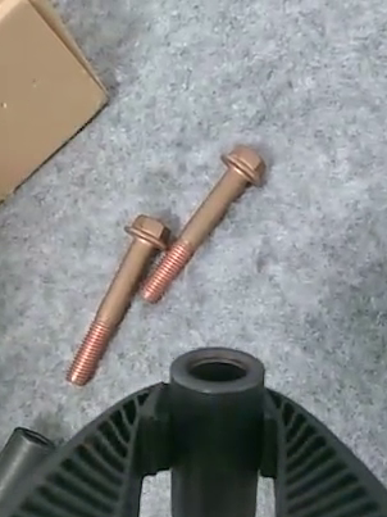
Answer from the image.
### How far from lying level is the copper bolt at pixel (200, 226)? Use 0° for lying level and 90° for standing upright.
4 degrees

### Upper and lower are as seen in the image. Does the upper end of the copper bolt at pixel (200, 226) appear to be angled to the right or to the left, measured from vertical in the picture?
To the right

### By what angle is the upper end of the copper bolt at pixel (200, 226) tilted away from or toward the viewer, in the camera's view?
Away from the viewer by 3 degrees

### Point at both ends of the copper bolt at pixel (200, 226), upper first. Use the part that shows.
(255, 151) and (146, 300)

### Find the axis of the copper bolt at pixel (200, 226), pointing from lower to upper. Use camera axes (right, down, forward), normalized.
x=0.59, y=-0.81, z=0.01

